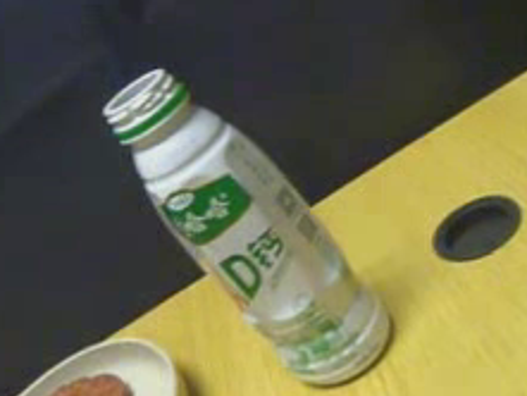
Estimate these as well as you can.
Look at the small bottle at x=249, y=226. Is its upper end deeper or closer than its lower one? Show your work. Ends: upper x=132, y=82; lower x=363, y=370
Axis, lower to upper (right, down, forward): (-0.54, -0.80, -0.26)
Result: Closer
